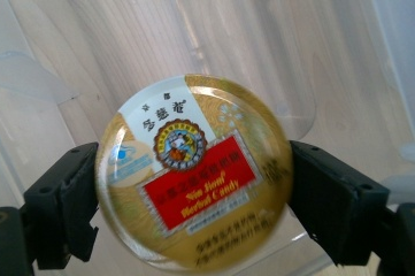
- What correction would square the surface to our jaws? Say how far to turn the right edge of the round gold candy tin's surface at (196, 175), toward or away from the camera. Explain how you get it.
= Normal (right, down, forward): (0.20, 0.00, -0.98)
Line between the fingertips: (0.99, 0.01, 0.15)
Result: Turn it 3° toward the camera
